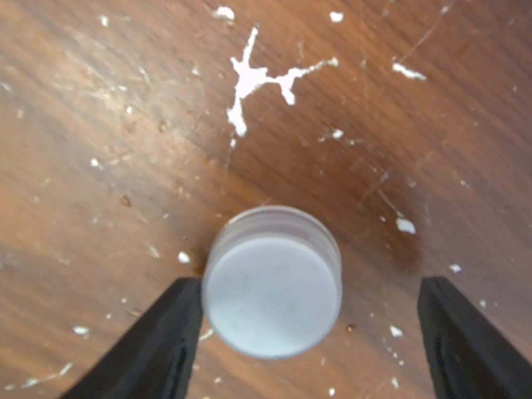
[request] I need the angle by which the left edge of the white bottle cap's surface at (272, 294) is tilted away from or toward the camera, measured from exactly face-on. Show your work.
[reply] Normal (right, down, forward): x=-0.07, y=0.40, z=-0.91
Result: 4 degrees away.
